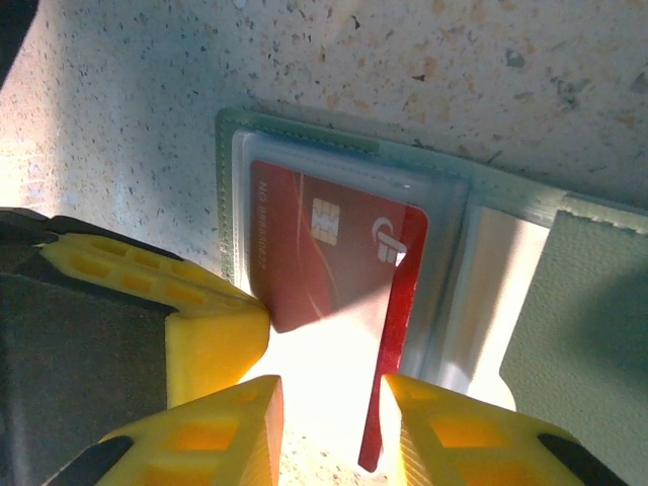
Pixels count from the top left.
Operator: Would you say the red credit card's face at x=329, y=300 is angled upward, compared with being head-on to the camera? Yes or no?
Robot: No
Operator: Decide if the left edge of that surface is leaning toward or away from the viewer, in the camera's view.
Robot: Away from the viewer
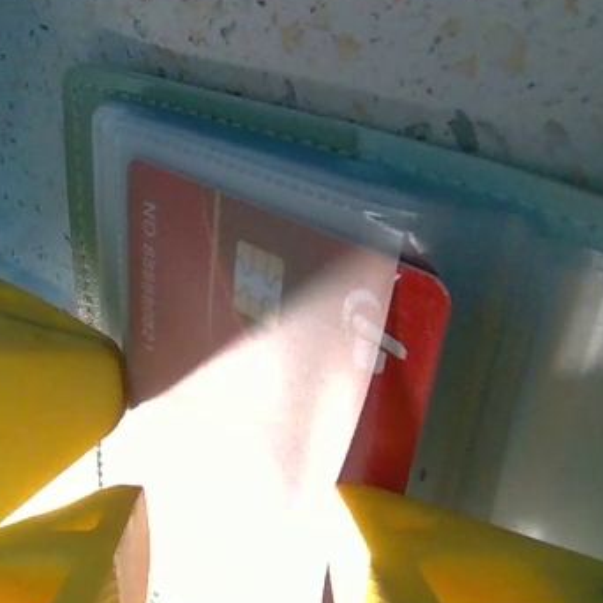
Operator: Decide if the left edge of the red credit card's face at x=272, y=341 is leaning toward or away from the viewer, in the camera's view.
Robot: Away from the viewer
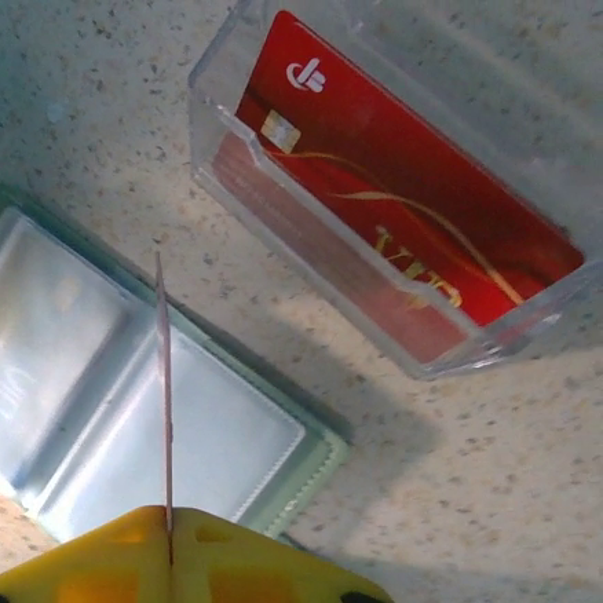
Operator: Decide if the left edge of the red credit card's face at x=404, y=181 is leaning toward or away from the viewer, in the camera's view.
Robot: Away from the viewer
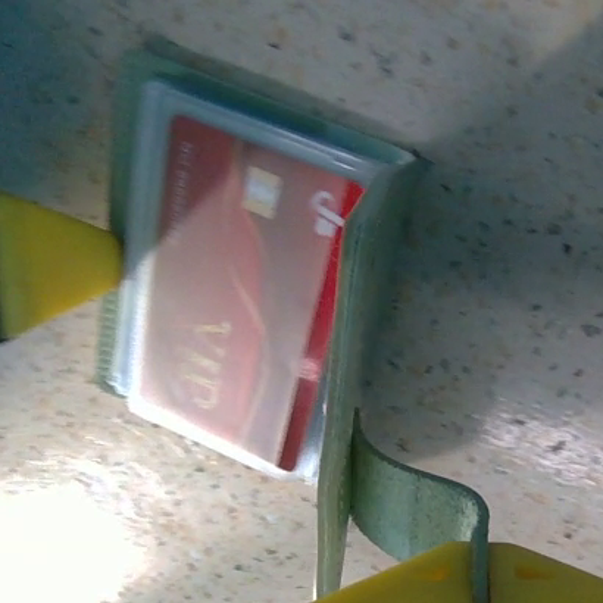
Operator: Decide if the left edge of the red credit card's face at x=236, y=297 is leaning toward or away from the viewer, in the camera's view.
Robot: Away from the viewer
